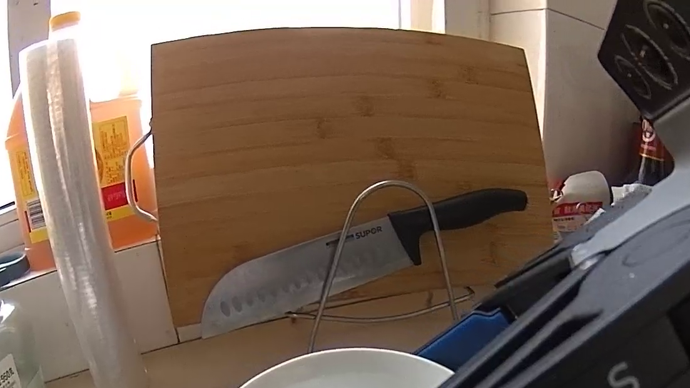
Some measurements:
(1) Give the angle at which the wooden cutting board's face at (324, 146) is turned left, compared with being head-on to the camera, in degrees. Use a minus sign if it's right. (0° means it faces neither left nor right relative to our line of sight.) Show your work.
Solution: Normal (right, down, forward): (0.23, -0.19, -0.95)
Result: -12
